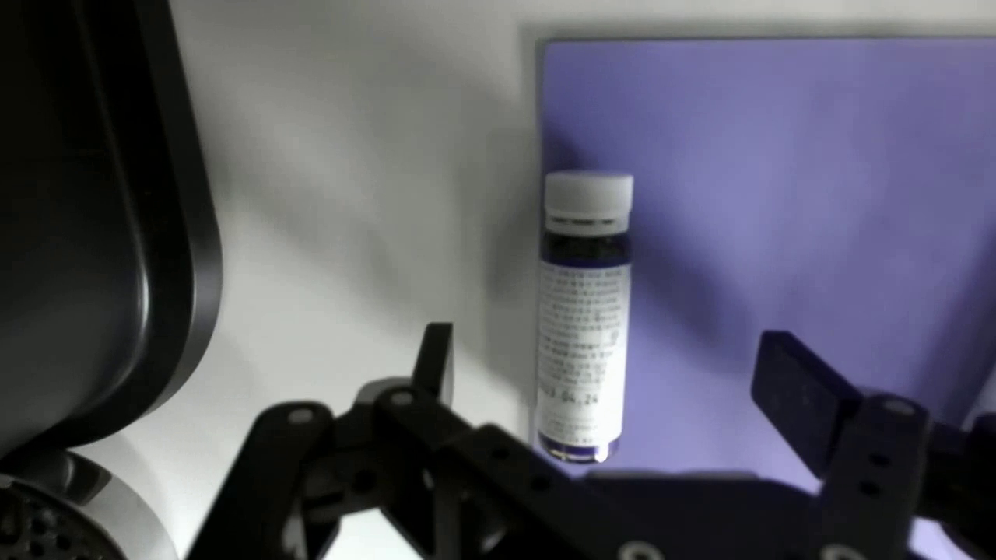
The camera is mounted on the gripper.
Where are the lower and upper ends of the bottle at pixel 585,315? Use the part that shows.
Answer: 580,463 and 590,171
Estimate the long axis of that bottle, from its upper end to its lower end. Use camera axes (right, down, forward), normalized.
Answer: x=0.00, y=0.98, z=0.22
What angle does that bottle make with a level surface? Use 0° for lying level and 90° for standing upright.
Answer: 3 degrees.
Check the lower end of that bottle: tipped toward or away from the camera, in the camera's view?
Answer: Away.
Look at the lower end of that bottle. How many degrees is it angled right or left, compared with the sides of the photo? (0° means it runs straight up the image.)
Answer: 2 degrees left.
